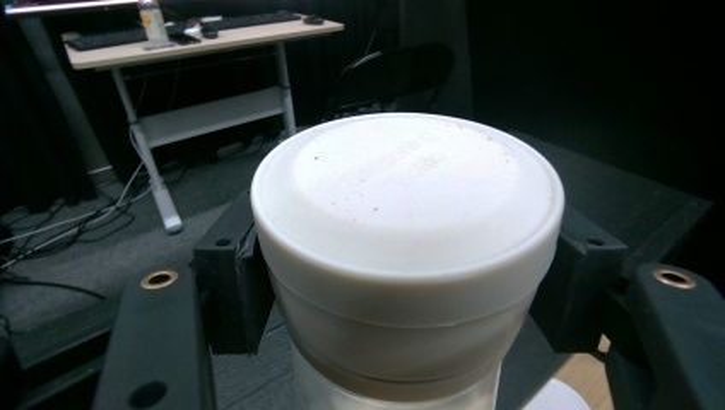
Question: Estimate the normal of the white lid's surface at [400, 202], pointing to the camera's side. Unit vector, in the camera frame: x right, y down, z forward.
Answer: [-0.03, -0.76, -0.65]

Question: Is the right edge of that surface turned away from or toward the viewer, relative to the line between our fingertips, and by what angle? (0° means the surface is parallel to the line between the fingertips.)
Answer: 1° toward the viewer

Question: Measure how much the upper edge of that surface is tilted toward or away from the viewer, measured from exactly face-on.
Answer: 50° away from the viewer

